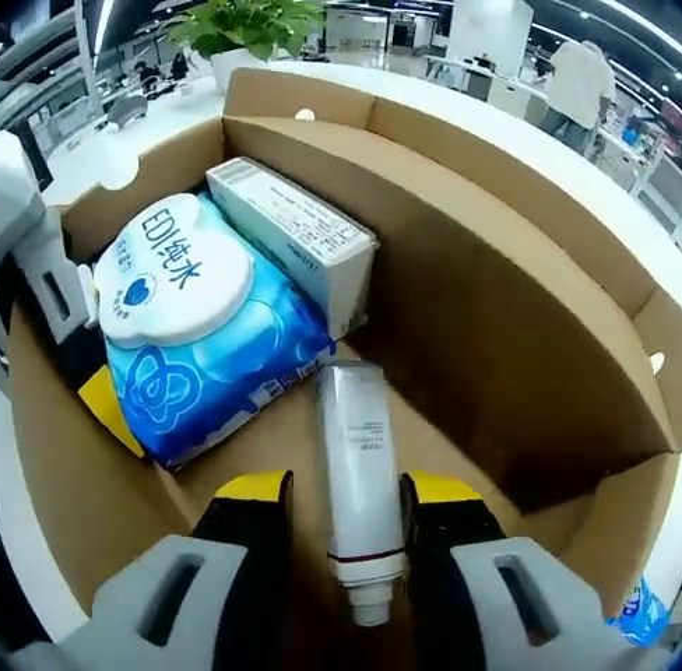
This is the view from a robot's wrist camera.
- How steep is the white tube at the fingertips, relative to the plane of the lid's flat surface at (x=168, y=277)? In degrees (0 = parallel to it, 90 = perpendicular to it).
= 0 degrees.
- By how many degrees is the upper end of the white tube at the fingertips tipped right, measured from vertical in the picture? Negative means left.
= -5
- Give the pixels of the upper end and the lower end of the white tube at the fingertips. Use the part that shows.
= (x=351, y=362) and (x=373, y=625)
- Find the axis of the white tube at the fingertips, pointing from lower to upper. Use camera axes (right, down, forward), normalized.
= x=-0.07, y=-0.86, z=0.50
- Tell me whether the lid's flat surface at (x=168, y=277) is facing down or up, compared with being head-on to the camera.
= Up.
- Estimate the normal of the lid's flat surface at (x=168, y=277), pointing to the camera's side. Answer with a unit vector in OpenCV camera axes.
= x=-0.01, y=-0.50, z=-0.87
